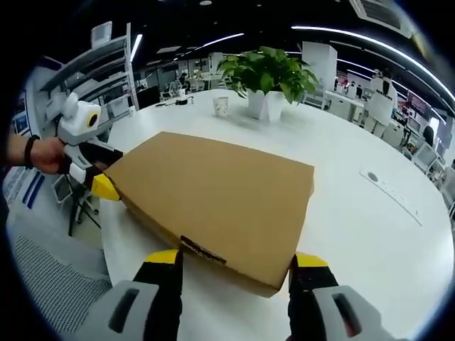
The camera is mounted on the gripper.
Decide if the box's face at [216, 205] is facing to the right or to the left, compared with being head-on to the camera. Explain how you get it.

Normal (right, down, forward): (-0.07, -0.78, -0.62)
Result: Left.

